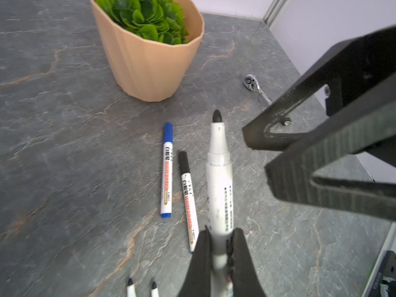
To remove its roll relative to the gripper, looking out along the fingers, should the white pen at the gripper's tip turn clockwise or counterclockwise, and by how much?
Turn it 1 deg clockwise
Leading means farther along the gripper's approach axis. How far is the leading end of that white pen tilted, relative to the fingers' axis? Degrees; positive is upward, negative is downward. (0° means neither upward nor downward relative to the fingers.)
61
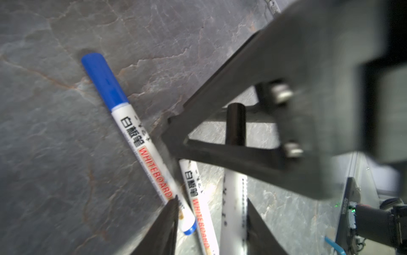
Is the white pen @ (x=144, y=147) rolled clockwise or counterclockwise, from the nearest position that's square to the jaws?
Counterclockwise
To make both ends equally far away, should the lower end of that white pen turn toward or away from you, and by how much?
Turn it 6 deg toward me
